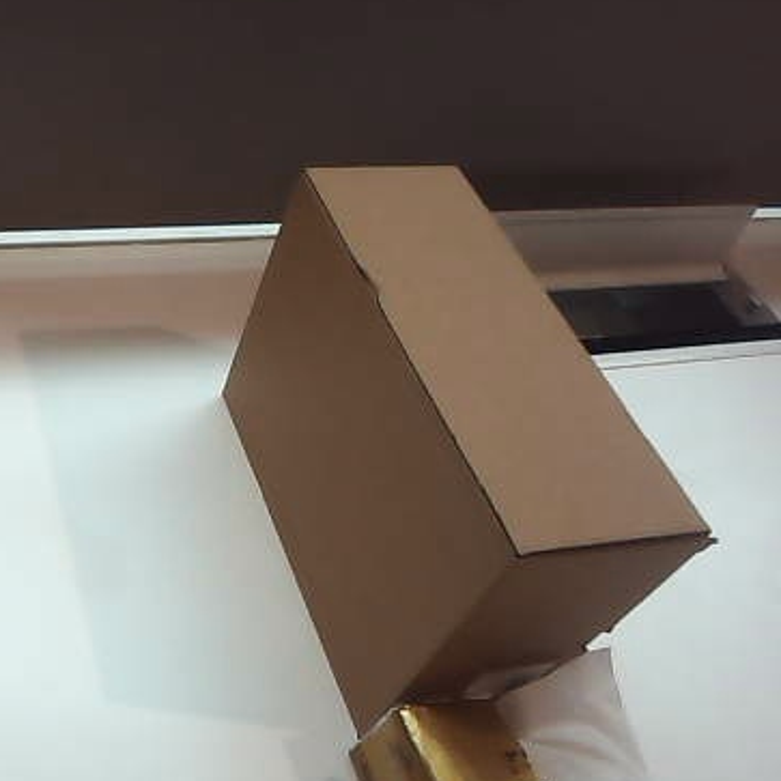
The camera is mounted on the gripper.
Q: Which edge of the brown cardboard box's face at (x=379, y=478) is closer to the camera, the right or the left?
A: right
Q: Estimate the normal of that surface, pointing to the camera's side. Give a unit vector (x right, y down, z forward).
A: (-0.85, 0.07, -0.51)
